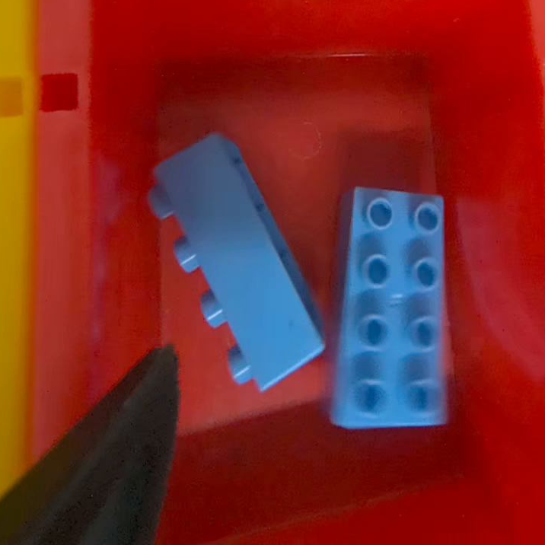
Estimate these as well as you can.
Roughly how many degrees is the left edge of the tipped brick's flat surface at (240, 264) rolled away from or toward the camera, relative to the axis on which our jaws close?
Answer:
11 degrees toward the camera.
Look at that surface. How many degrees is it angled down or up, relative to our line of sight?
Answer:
8 degrees down.
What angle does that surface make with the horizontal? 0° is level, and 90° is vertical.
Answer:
4 degrees.
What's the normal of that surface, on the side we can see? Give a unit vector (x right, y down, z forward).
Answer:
(-0.01, 0.15, -0.99)
